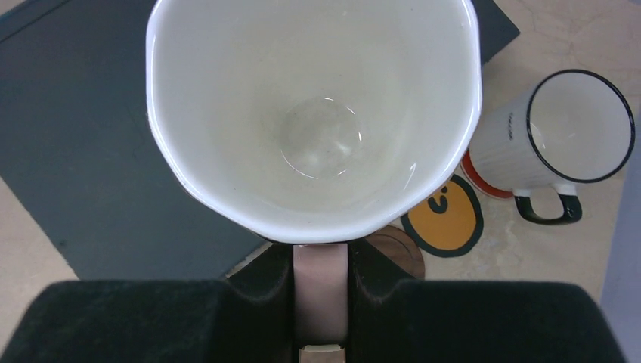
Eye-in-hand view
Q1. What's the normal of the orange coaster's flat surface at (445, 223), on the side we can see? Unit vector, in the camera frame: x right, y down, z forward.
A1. x=0.08, y=-0.14, z=-0.99

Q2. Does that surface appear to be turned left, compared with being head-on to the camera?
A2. no

